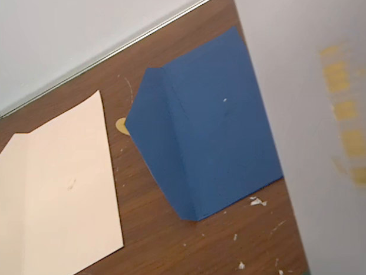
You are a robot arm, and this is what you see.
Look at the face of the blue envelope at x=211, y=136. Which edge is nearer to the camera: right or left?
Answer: Right.
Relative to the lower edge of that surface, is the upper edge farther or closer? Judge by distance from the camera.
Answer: Farther.
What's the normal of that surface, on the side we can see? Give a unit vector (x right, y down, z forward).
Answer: x=-0.42, y=-0.54, z=-0.73
